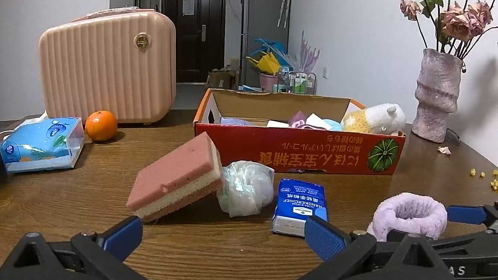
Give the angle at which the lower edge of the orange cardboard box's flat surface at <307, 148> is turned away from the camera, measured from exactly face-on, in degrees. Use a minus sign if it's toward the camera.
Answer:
29
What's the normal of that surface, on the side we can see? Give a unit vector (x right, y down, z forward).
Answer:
[0.06, 0.44, -0.89]
